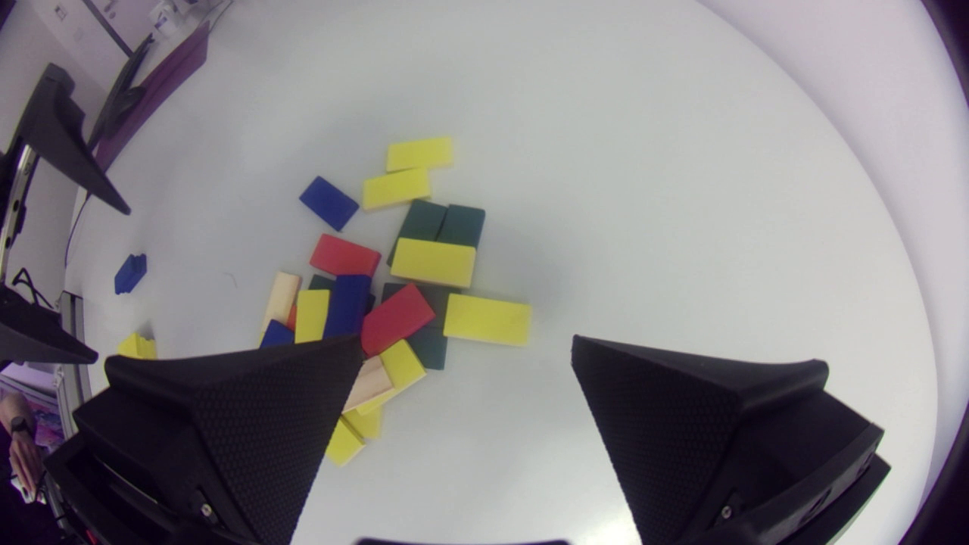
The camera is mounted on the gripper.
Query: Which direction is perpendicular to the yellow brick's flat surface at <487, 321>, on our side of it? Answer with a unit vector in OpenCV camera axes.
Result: [0.01, -0.29, -0.96]
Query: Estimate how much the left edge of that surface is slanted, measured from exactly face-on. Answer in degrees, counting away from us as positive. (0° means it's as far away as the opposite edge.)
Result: -1
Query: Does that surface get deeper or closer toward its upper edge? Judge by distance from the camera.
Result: deeper
